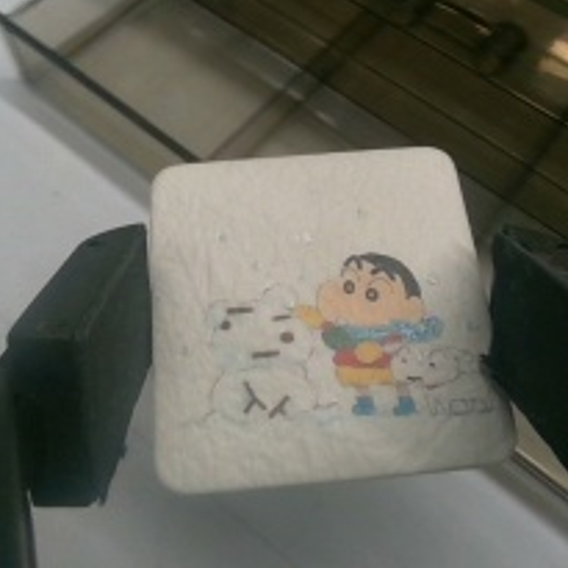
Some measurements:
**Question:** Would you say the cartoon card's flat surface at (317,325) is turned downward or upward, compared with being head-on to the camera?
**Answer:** Up.

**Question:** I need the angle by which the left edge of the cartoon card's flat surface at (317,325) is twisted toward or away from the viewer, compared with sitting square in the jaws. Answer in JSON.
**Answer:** {"direction": "away", "degrees": 1}

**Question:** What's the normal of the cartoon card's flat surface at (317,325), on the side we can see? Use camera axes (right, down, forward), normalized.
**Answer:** x=0.02, y=-0.31, z=-0.95

